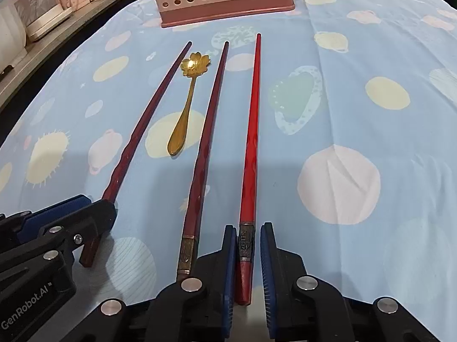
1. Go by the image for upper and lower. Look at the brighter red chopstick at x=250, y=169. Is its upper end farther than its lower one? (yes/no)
yes
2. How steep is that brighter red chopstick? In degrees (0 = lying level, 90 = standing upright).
0 degrees
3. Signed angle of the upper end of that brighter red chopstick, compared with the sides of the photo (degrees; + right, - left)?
4
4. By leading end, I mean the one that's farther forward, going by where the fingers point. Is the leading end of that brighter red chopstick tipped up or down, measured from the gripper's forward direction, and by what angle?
up by 40 degrees
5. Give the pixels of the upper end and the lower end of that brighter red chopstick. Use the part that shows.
x=258, y=33 and x=242, y=305
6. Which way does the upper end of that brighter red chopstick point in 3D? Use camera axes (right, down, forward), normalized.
x=0.10, y=-0.82, z=0.57
